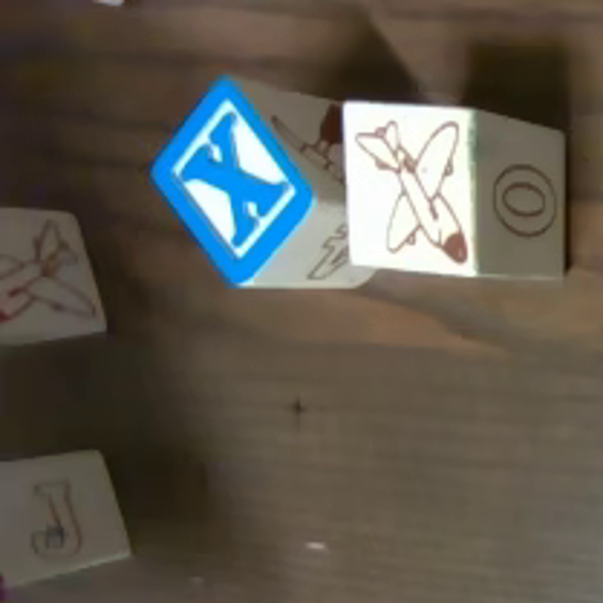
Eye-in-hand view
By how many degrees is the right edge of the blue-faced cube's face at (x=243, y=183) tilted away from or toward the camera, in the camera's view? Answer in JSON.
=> {"direction": "toward", "degrees": 49}
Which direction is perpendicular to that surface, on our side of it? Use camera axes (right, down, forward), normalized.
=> (-0.73, 0.04, -0.68)
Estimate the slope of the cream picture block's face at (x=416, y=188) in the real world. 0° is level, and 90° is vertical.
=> 0 deg
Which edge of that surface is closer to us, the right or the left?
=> The right edge
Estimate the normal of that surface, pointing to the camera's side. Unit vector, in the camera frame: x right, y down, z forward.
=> (-0.73, 0.06, -0.68)
